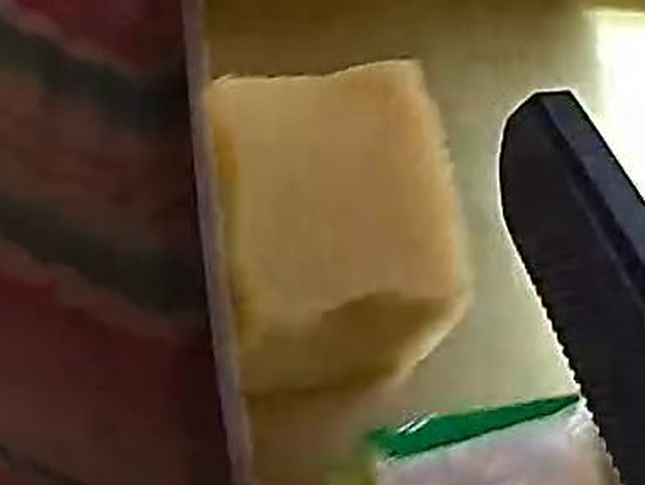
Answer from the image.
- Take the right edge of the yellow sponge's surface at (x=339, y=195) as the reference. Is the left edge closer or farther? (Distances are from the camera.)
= closer
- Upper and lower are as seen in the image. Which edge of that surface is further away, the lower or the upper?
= upper
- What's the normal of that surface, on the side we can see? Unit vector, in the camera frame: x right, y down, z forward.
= [0.29, -0.39, -0.87]
